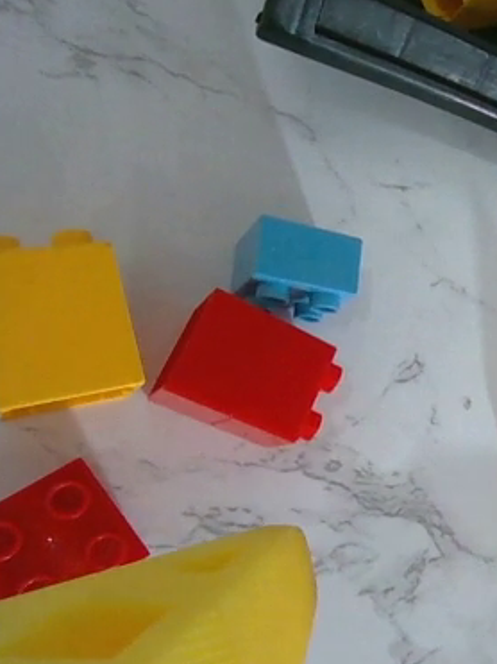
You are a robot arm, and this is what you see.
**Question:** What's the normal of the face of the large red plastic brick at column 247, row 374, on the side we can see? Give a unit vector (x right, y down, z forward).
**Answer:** [0.23, -0.18, -0.96]

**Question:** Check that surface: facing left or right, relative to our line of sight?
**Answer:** Right.

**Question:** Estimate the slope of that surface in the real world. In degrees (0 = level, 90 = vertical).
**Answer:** 0 degrees.

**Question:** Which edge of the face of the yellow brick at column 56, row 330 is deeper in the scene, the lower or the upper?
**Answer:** The upper edge.

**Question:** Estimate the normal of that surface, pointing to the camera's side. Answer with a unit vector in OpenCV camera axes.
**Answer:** [0.21, -0.18, -0.96]

